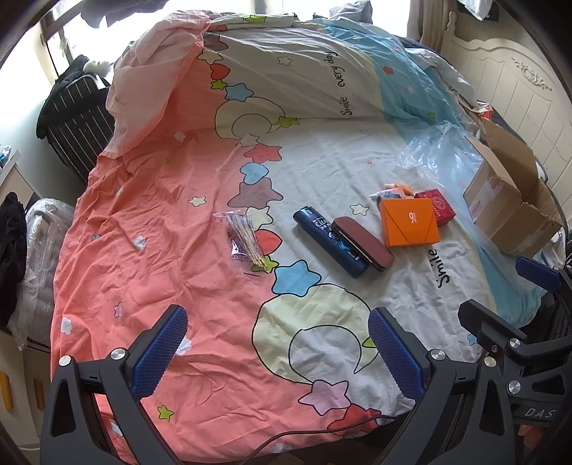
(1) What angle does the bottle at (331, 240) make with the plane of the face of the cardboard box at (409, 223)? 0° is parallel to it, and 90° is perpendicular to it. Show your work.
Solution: Ends: upper (299, 208); lower (362, 273)
Axis, lower to upper (right, down, forward): [-0.61, -0.67, 0.42]
Other normal: [-0.09, -0.24, -0.97]
Result: 11 deg
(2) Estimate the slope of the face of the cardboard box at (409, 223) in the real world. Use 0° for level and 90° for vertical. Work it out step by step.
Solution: Normal (right, down, forward): [-0.09, -0.24, -0.97]
Up: [-0.01, -0.53, -0.85]
Result: 19 deg
